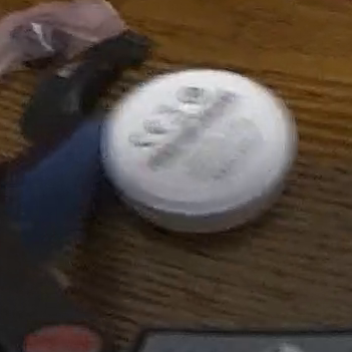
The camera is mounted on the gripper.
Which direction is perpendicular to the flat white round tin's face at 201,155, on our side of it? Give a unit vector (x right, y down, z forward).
(-0.11, -0.45, -0.89)

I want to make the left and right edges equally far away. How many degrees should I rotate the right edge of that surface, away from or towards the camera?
turn it away from the camera by 5°

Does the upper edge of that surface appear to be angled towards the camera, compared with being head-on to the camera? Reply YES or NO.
NO

